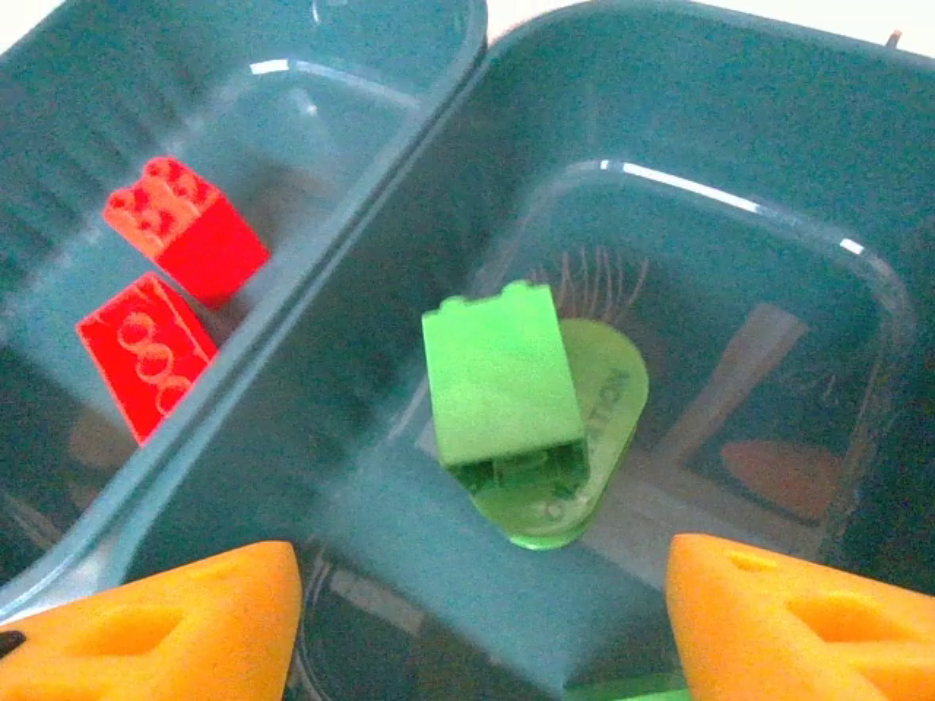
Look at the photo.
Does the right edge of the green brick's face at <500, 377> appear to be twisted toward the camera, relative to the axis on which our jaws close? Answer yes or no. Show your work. Normal (right, down, forward): x=-0.17, y=-0.38, z=-0.91
Line between the fingertips: x=1.00, y=-0.02, z=-0.01
Result: Yes
